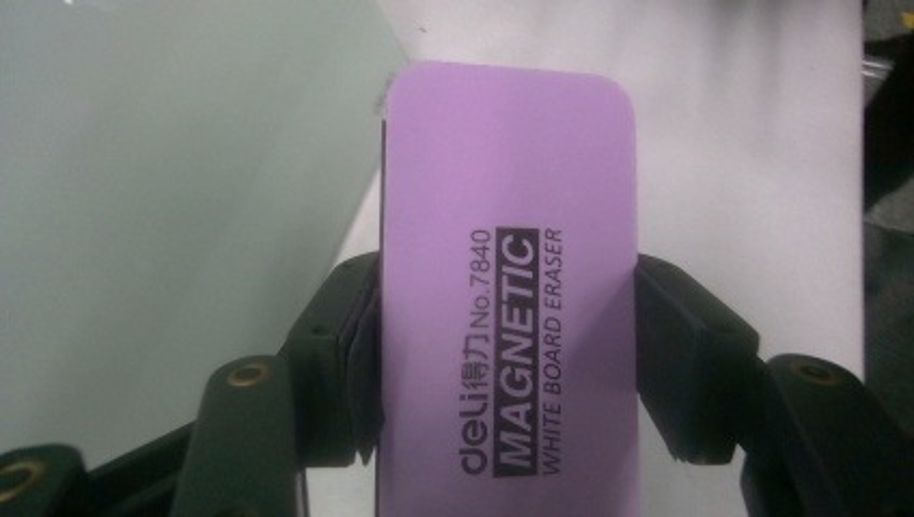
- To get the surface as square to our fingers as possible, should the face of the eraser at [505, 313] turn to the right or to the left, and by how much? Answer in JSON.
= {"turn": "left", "degrees": 8}
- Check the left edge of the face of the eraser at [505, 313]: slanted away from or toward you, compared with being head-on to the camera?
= Toward.
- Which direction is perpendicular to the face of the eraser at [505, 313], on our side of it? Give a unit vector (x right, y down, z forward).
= x=0.13, y=-0.10, z=-0.99
